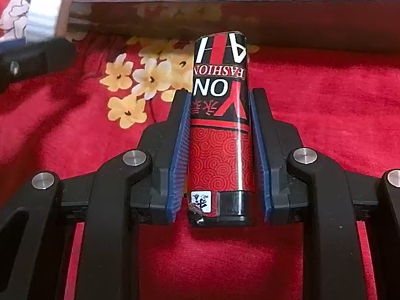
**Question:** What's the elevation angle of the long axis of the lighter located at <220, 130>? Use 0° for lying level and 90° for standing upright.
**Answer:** 1°

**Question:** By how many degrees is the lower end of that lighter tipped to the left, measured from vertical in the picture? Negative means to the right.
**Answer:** -1

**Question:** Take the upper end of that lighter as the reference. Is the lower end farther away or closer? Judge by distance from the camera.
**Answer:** closer

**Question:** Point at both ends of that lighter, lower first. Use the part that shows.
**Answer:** <221, 226> and <219, 32>

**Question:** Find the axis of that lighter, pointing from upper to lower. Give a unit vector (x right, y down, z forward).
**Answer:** (-0.02, 0.97, -0.26)

